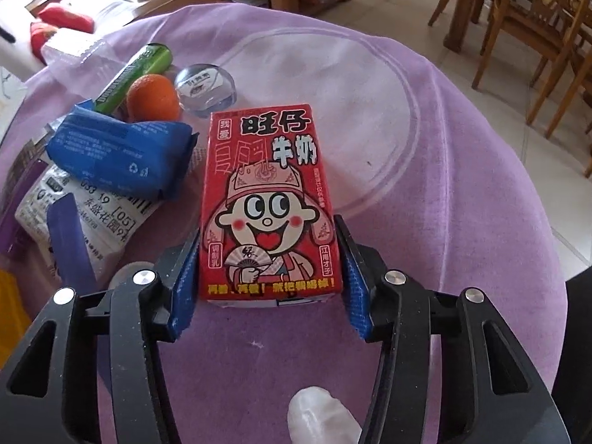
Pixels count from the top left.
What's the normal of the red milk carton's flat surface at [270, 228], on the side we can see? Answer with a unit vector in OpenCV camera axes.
x=0.04, y=-0.26, z=-0.96

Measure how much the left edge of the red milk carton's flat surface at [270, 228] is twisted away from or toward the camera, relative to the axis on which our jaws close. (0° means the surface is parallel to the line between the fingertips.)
away by 4 deg

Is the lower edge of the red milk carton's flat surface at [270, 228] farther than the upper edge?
nope

